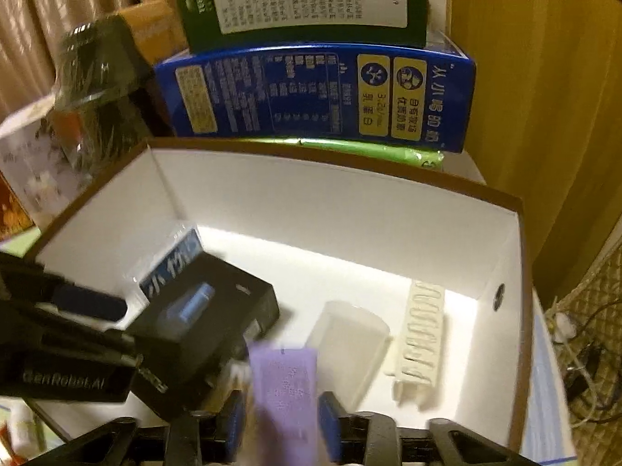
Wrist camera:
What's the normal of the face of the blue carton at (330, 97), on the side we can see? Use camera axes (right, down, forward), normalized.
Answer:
x=-0.21, y=0.66, z=-0.72
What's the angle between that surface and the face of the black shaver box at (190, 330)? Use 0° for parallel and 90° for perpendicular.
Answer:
89°
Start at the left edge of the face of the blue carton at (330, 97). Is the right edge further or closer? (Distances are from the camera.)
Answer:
Closer
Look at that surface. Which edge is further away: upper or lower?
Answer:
Lower
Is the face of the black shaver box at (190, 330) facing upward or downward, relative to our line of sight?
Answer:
Up
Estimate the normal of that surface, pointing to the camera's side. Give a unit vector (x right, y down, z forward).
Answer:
x=-0.03, y=-0.73, z=-0.69
